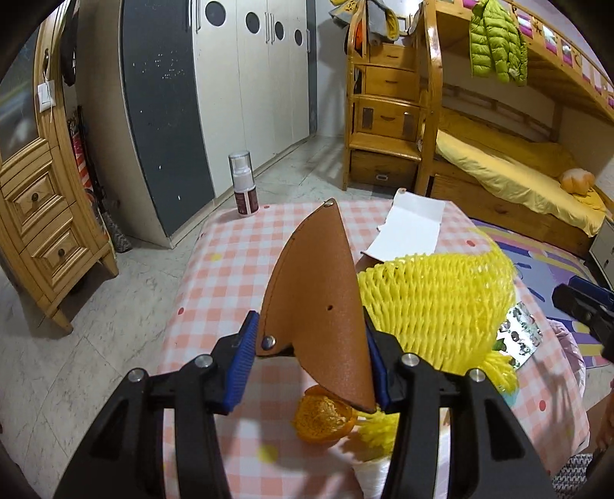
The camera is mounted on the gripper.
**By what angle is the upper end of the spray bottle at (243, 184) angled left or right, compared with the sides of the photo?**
left by 11°

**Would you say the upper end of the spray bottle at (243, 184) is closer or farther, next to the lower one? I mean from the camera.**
closer

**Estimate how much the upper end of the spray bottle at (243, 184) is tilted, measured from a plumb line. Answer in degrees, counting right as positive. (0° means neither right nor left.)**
-1

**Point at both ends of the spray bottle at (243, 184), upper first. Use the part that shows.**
(238, 153) and (249, 214)

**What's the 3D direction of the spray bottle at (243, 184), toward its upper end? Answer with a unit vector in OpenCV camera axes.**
(-0.09, -0.84, -0.53)

